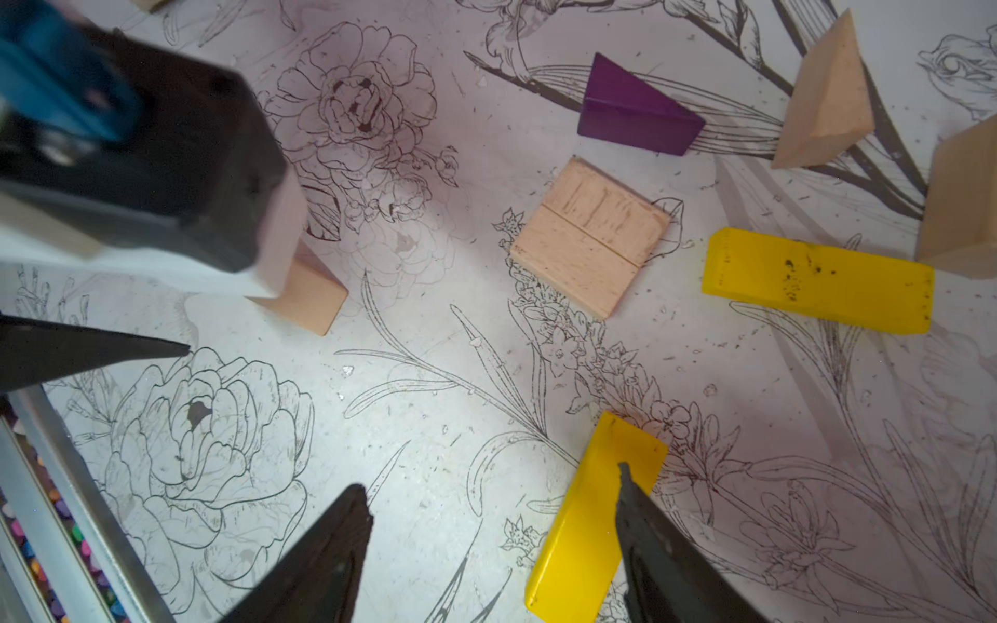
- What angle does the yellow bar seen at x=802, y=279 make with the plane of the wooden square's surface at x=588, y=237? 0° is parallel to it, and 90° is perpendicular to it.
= 0°.
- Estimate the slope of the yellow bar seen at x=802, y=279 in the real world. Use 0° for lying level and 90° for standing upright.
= 0°.
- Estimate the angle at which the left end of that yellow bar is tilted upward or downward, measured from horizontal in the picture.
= 13° up.
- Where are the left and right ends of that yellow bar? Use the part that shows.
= x=704, y=256 and x=938, y=310
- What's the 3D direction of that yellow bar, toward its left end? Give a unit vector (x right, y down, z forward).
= (-0.96, -0.25, 0.12)
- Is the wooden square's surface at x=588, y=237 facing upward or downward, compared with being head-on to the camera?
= Up.
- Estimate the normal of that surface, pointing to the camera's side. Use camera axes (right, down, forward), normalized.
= (-0.09, -0.14, -0.99)
